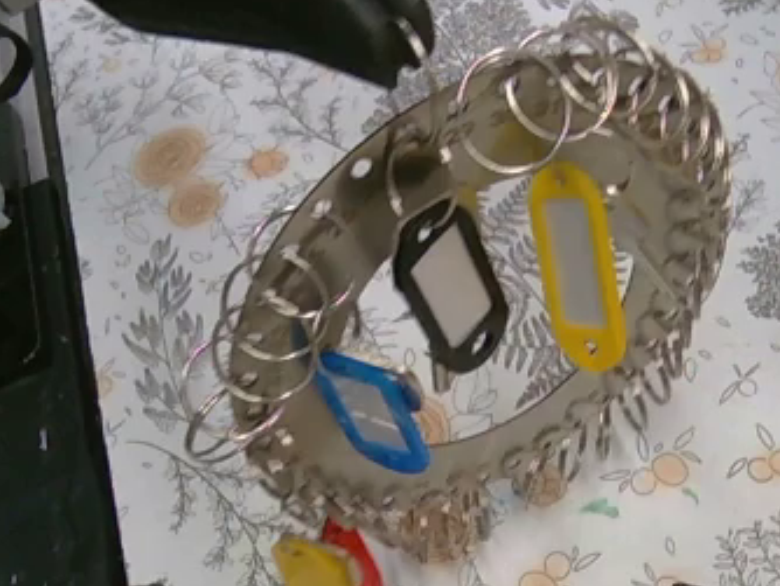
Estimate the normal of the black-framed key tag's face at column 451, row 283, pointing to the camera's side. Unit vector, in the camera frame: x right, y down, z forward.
(0.32, 0.28, -0.90)

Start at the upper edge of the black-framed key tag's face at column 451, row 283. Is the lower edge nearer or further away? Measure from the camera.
further away

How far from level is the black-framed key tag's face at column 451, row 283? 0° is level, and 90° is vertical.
66°

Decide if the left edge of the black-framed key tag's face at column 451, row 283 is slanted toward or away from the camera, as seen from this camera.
toward

